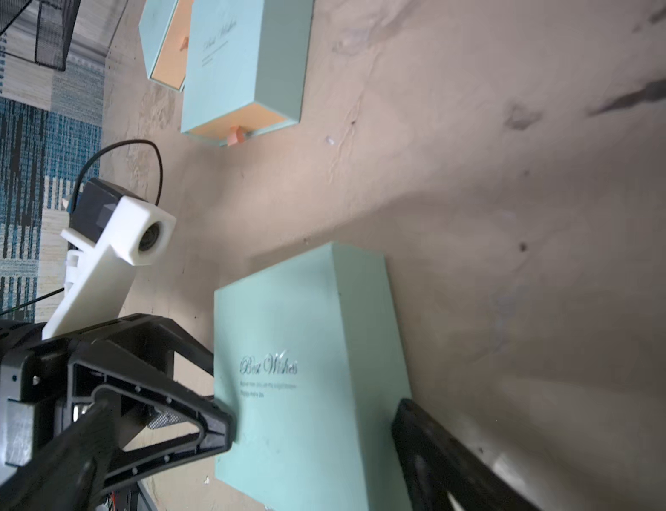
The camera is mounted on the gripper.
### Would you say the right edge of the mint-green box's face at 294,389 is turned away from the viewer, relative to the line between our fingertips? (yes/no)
No.

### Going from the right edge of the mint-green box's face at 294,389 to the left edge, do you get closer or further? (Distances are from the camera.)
Further.

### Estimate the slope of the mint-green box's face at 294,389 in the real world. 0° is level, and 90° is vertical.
6 degrees.

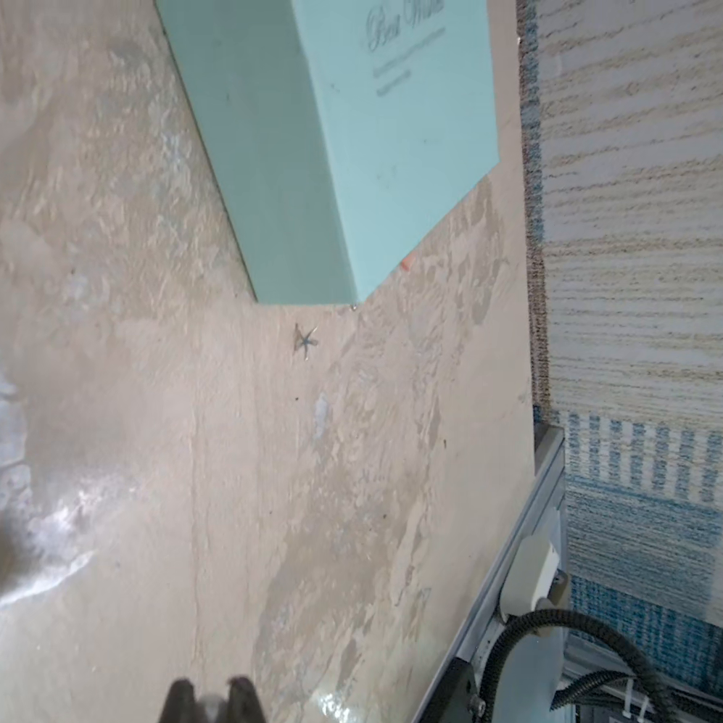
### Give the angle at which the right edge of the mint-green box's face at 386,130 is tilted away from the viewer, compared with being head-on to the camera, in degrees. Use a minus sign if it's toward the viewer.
61

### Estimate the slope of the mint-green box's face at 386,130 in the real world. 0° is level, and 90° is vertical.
0 degrees.

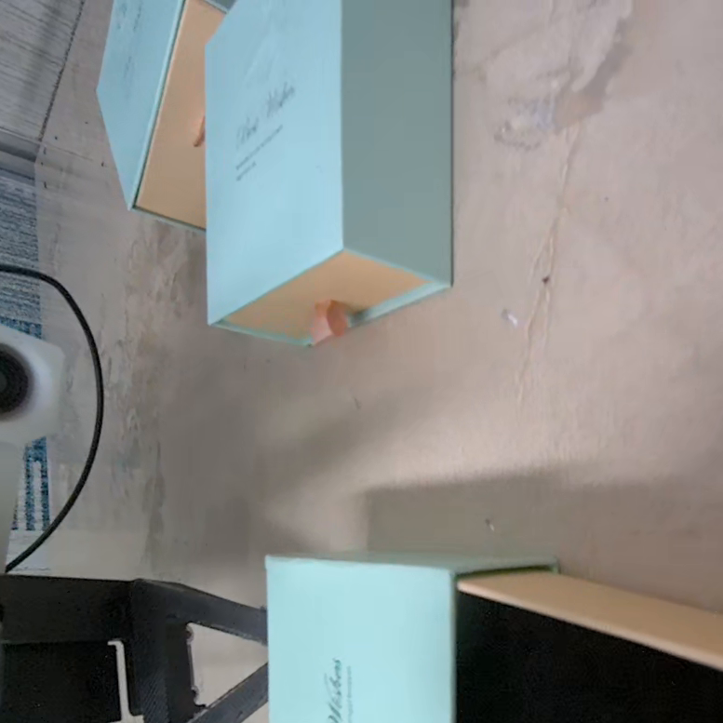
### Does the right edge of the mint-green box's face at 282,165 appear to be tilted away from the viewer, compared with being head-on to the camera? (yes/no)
No.

